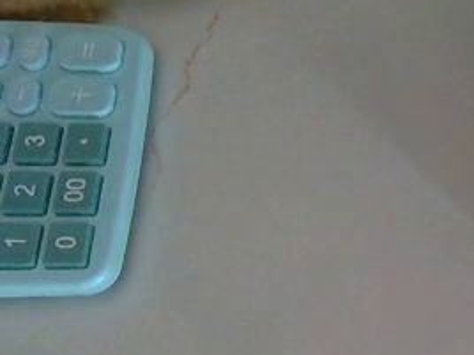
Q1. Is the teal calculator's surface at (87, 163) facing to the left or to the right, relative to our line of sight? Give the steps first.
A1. Normal (right, down, forward): [-0.25, -0.52, -0.82]
Result: left

